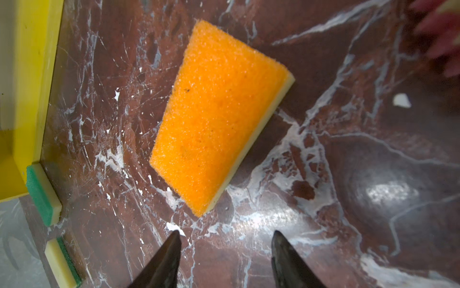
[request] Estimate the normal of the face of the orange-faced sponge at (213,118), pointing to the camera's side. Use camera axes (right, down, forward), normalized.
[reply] [-0.45, 0.15, -0.88]
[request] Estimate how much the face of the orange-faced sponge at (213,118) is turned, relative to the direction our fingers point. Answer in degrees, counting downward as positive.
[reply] -16
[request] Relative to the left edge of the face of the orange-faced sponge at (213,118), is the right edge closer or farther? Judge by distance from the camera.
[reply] closer
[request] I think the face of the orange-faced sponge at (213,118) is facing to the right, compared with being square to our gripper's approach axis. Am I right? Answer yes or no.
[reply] no
